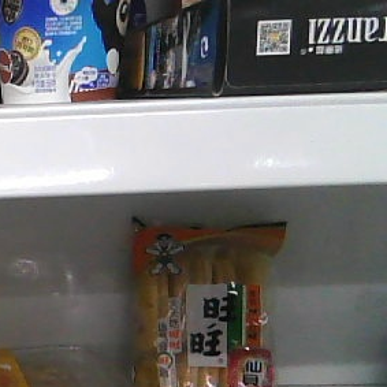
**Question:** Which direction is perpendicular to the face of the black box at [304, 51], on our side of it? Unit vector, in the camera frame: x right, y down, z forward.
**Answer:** (0.30, 0.05, -0.95)

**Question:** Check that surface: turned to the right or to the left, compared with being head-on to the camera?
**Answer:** Right

